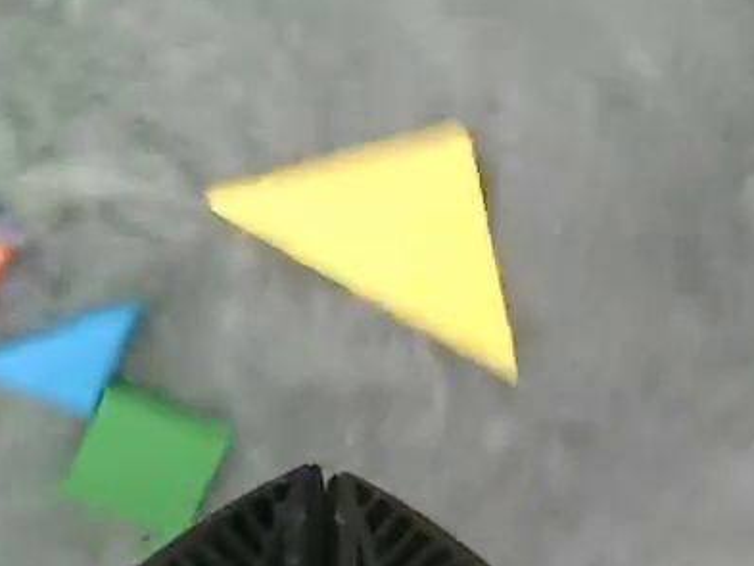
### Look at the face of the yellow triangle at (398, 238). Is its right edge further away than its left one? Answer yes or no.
yes

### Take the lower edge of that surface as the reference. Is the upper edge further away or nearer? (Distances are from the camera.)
nearer

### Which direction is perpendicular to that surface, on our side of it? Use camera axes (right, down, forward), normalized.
(0.15, 0.25, -0.96)

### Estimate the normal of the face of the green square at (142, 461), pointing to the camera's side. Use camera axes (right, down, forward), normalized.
(0.18, 0.26, -0.95)

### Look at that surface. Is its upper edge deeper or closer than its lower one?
closer

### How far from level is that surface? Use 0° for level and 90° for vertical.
1°

